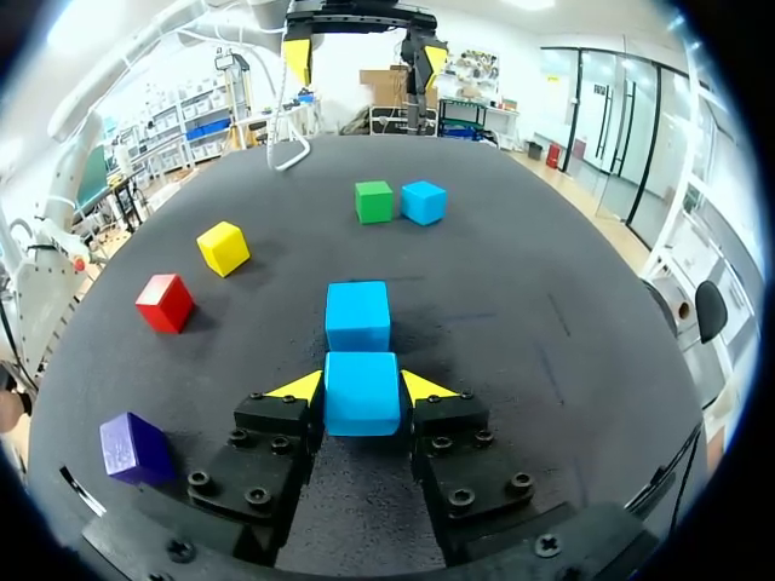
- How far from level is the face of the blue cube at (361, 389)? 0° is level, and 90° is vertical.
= 1 degree
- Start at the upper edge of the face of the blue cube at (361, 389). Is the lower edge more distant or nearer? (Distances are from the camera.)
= nearer
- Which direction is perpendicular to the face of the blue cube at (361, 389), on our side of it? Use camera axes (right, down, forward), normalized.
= (0.05, -0.70, -0.71)
